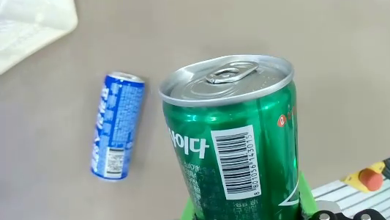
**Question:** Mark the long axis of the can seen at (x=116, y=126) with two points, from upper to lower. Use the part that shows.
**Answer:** (x=125, y=73) and (x=109, y=180)

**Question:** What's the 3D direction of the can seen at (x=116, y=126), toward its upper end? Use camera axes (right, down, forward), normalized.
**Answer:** (0.23, -0.96, -0.15)

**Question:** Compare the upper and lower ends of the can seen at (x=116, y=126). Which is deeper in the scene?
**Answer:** lower

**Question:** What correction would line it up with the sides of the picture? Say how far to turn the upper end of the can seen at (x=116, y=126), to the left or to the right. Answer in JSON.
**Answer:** {"turn": "left", "degrees": 9}

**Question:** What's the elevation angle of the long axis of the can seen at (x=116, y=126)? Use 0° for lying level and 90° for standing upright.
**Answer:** 0°

